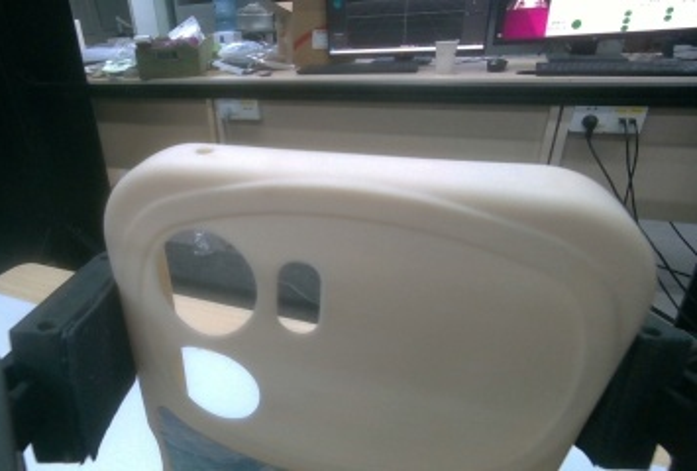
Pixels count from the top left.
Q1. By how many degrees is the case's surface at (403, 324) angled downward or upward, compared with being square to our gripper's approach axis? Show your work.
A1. Normal (right, down, forward): x=-0.10, y=0.36, z=-0.93
Fingers: x=-0.15, y=-0.31, z=0.94
Result: 4° down

